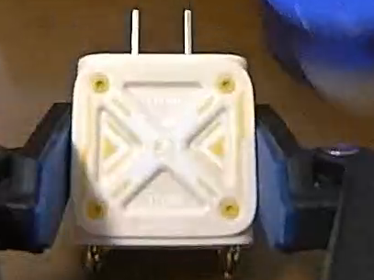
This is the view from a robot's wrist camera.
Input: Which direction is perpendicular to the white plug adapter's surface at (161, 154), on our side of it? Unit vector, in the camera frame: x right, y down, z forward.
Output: [0.03, -0.26, -0.96]
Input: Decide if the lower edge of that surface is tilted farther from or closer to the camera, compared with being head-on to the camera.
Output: Closer.
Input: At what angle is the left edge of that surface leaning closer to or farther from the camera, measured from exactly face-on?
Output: 0 degrees.
